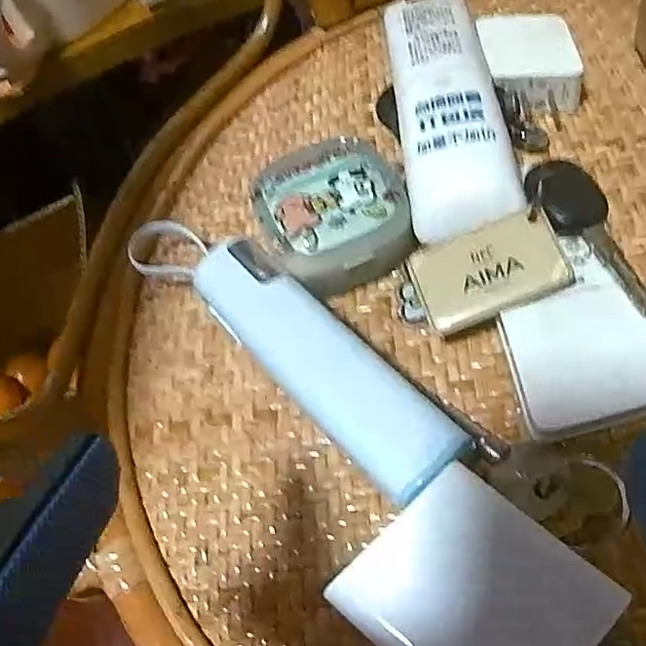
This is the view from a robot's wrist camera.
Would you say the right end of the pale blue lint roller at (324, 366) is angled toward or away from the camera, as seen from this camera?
toward

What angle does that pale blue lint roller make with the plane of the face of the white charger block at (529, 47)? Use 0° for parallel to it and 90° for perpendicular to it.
1°

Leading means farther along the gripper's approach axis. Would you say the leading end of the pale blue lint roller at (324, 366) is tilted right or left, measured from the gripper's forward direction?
left

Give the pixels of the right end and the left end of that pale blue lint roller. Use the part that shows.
(444, 477) and (207, 251)

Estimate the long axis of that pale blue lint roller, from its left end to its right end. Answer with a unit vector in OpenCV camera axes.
x=0.64, y=0.59, z=-0.50

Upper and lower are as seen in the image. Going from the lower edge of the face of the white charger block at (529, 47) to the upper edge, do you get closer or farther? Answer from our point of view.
farther

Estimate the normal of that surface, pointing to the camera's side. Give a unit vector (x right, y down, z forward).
x=-0.20, y=-0.47, z=-0.86

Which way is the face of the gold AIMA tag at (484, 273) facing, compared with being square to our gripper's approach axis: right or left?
left

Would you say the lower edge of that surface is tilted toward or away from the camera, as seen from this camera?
toward

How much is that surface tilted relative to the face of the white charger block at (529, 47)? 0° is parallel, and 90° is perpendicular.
16°

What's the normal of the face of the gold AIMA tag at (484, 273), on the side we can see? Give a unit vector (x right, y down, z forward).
x=-0.35, y=-0.24, z=-0.91

